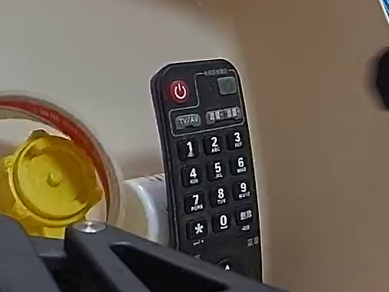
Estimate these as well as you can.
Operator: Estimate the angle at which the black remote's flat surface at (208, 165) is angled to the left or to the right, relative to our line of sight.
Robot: To the right by 35°.
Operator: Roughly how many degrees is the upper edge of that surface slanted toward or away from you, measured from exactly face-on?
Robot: Away from me by 6°.
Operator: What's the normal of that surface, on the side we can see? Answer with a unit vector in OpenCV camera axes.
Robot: [0.55, -0.12, -0.83]
